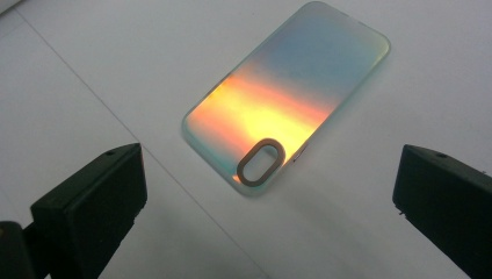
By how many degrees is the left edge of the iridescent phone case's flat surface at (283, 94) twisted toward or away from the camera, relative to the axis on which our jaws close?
5 degrees away.
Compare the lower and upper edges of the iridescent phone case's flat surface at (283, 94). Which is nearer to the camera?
Lower.
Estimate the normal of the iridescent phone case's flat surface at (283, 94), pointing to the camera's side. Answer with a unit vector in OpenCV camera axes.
x=-0.08, y=-0.33, z=-0.94
